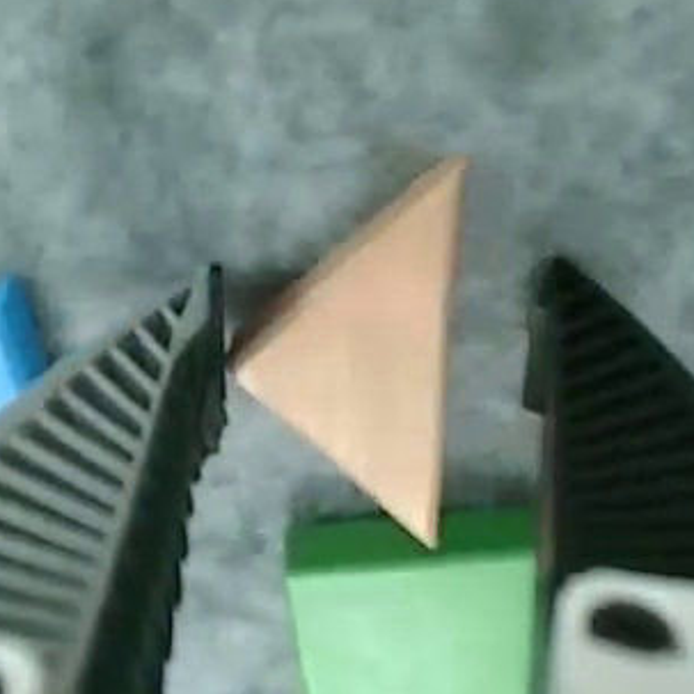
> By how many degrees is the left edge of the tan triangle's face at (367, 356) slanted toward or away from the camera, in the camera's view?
Toward by 3 degrees.
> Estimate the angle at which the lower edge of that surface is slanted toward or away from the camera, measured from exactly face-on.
Away by 32 degrees.
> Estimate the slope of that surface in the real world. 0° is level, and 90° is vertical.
3 degrees.
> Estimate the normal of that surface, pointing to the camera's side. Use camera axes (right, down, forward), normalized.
x=0.03, y=0.53, z=-0.85
